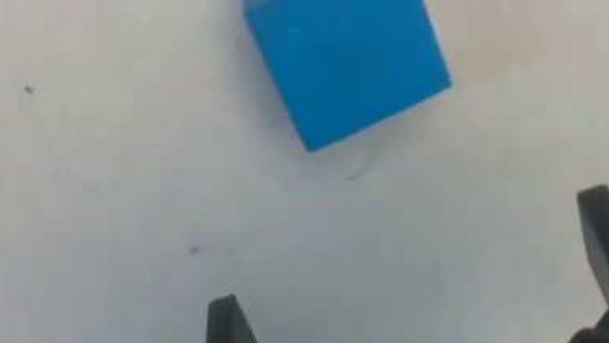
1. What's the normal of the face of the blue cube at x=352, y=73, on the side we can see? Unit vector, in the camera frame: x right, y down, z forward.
(0.05, 0.39, -0.92)
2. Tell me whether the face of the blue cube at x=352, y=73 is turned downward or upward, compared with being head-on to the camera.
down
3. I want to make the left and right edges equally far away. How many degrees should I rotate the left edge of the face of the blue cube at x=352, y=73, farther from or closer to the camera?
turn it 6° farther from the camera
